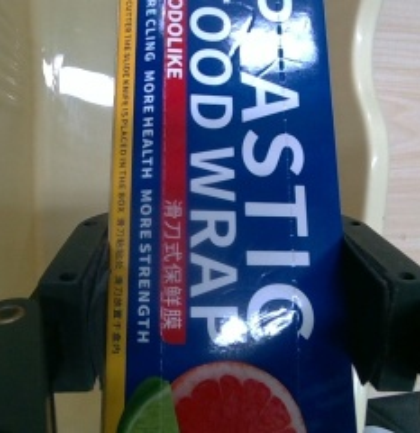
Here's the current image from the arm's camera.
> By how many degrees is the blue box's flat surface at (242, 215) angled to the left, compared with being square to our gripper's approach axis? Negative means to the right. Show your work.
Normal (right, down, forward): [0.14, -0.22, -0.96]
Fingers: [-0.08, -0.30, 0.95]
Result: -4
